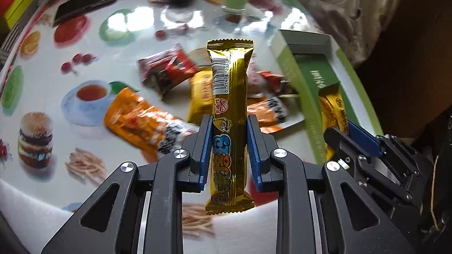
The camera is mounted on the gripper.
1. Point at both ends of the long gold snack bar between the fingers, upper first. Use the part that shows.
[229, 38] and [227, 215]
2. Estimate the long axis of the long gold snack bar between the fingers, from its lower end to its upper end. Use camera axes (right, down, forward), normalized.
[0.01, -1.00, -0.01]
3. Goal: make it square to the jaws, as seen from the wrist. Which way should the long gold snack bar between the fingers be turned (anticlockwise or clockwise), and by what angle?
0°
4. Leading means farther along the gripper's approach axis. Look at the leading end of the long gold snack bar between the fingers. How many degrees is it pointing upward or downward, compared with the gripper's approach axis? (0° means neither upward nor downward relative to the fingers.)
59° upward
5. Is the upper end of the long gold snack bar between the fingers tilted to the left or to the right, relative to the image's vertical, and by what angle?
0°
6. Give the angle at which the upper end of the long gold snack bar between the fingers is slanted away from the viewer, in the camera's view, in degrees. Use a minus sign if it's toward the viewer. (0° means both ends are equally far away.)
-1
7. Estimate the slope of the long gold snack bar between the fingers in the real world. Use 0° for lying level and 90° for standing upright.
20°
